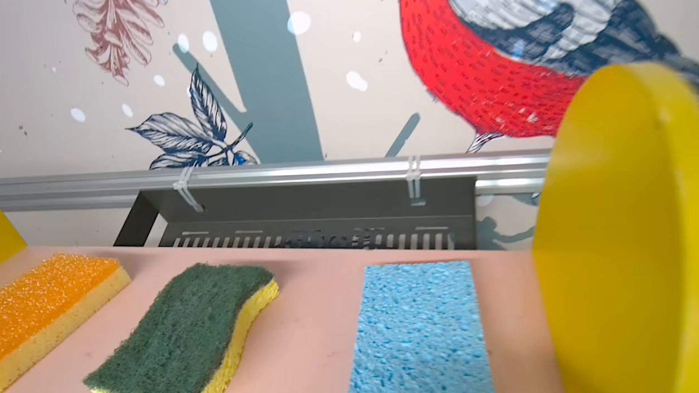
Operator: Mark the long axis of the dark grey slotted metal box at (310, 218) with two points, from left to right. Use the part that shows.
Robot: (112, 220) and (477, 216)
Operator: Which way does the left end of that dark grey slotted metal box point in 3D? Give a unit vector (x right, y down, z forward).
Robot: (-0.97, 0.03, 0.25)
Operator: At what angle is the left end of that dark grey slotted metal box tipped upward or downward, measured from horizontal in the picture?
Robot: Down by 1 degree.
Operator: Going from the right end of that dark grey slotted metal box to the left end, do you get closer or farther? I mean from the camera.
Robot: Farther.
